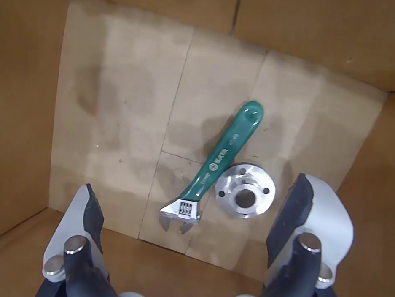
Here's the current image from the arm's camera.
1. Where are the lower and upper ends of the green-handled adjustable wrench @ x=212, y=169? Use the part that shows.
x=168, y=232 and x=258, y=102
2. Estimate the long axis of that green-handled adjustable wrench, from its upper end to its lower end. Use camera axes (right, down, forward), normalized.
(-0.52, 0.82, 0.26)
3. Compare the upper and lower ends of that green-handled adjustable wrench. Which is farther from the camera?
the lower end
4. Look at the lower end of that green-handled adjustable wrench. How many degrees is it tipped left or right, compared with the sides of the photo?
left by 35 deg
